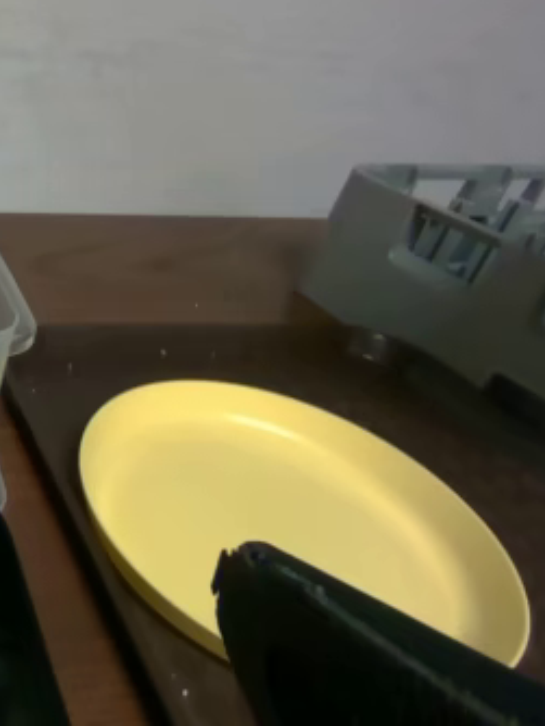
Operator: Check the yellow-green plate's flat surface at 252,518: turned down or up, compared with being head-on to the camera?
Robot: Up
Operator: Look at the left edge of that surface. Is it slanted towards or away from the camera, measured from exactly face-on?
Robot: Towards
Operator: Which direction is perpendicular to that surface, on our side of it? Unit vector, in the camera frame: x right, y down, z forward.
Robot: x=0.34, y=-0.82, z=-0.47
